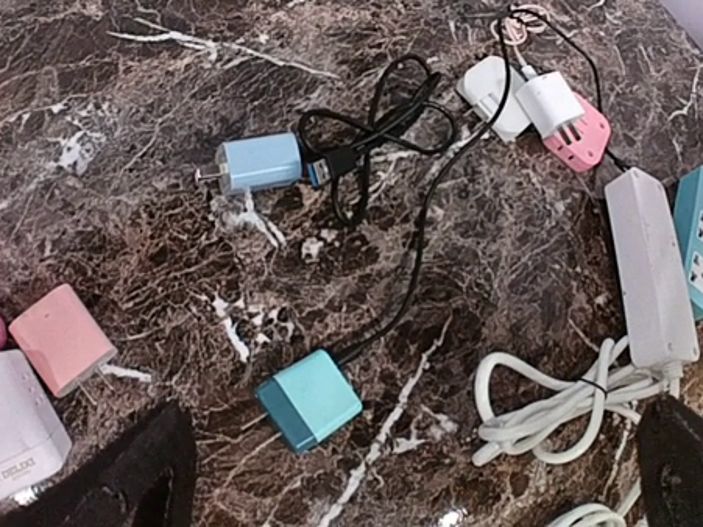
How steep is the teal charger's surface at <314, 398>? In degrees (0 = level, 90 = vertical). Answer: 3 deg.
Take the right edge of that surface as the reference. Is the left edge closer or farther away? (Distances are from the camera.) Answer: Closer.
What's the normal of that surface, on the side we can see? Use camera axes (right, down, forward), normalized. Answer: (0.34, -0.32, -0.89)
